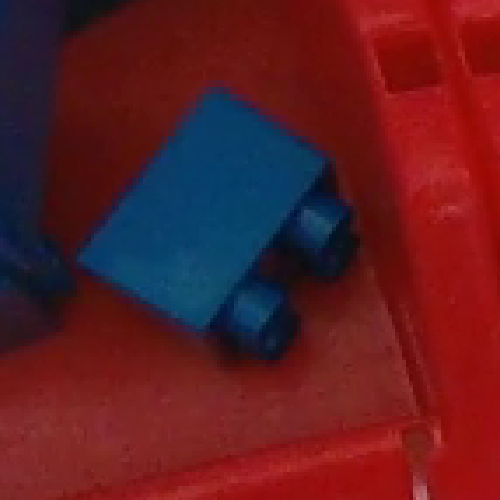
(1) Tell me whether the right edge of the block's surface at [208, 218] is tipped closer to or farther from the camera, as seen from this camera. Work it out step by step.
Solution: Normal (right, down, forward): (-0.15, -0.21, -0.97)
Result: closer to the camera
